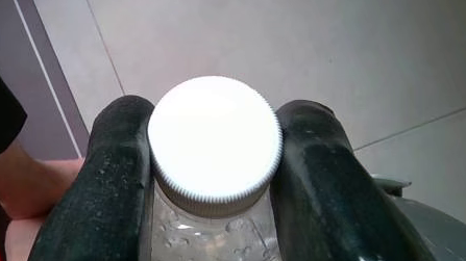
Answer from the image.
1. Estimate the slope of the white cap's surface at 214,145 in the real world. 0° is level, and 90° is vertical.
34°.
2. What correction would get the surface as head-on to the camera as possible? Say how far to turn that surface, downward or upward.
Turn it 28° down.
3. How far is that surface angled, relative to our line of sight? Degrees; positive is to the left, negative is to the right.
-2
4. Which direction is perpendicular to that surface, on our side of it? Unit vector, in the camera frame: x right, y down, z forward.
x=0.06, y=-0.50, z=-0.86
